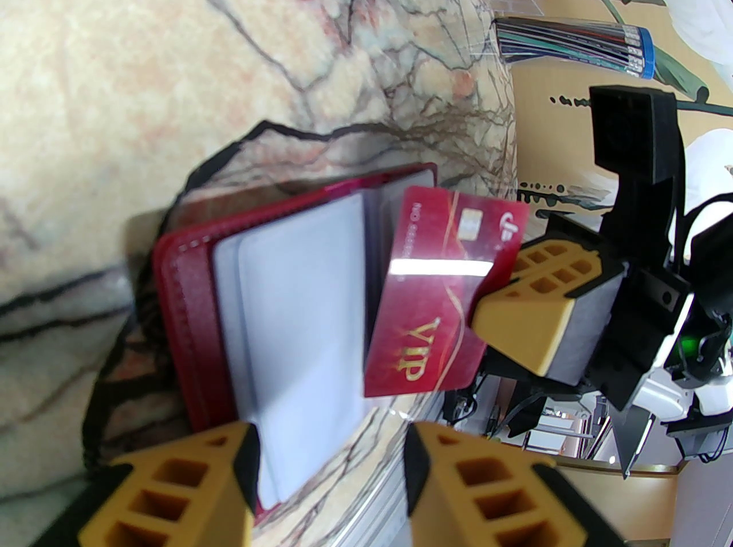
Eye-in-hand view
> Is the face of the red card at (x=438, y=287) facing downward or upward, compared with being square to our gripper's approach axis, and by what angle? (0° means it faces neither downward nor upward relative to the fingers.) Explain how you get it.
Normal (right, down, forward): (0.28, 0.43, -0.86)
Fingers: (-0.12, -0.51, 0.85)
Result: Upward by 5°.
